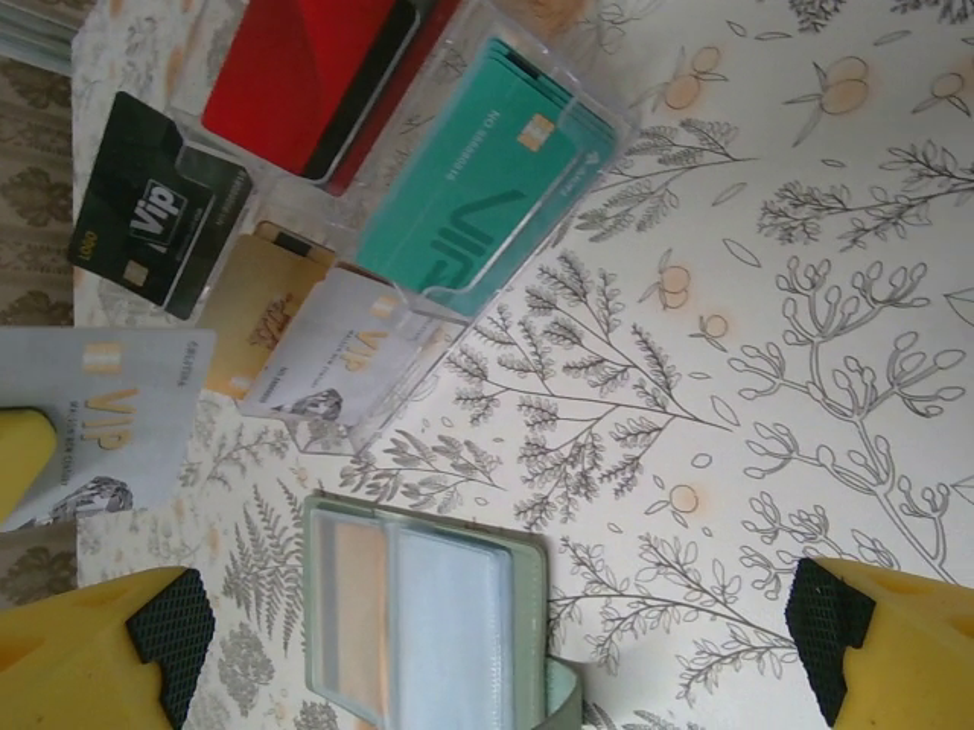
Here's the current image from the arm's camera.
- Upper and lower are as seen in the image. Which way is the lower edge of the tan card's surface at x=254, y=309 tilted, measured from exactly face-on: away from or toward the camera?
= Away.
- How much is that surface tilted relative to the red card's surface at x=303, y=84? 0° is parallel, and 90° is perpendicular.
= 2 degrees.
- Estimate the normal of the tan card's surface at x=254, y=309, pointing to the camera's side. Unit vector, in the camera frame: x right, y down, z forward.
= [0.12, 0.67, -0.73]
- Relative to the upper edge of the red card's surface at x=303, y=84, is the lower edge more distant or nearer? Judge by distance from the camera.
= More distant.
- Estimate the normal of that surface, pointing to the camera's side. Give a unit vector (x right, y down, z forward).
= [0.12, 0.70, -0.70]
